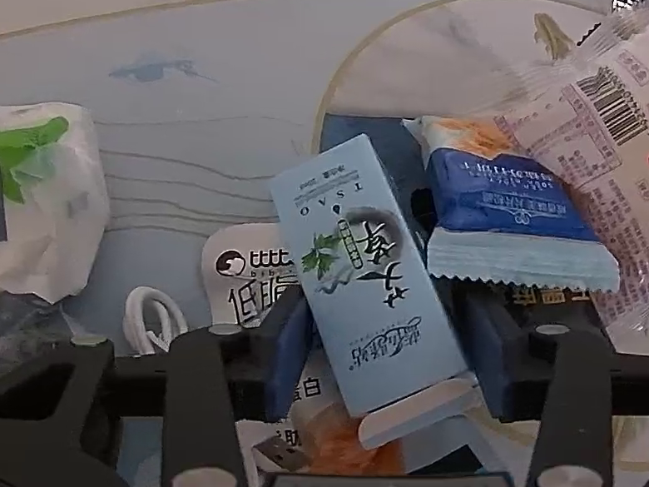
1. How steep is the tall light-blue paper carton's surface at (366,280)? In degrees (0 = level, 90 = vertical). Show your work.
Normal (right, down, forward): x=-0.26, y=-0.34, z=-0.90
Up: x=0.10, y=-0.51, z=-0.86
Result: 23°
